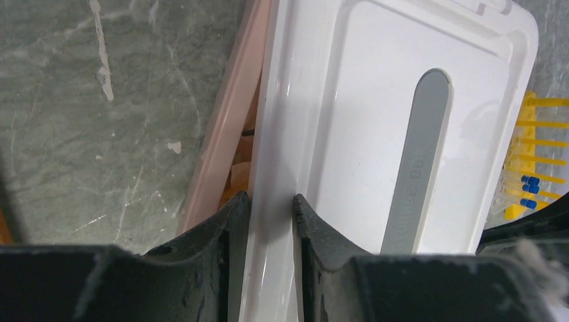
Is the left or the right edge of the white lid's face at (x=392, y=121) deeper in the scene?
the right edge
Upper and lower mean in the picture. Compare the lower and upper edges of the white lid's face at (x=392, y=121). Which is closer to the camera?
the upper edge
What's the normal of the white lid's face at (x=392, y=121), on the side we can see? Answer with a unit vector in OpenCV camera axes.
[0.43, 0.21, -0.88]
